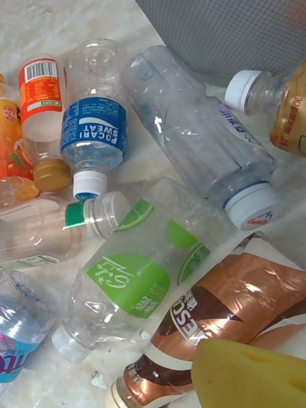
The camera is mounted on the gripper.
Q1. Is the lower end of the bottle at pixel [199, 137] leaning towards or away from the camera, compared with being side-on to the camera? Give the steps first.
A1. Ends: lower [271, 221]; upper [132, 59]
Axis, upper to lower (right, down, forward): x=0.44, y=0.74, z=-0.50
Result: Towards

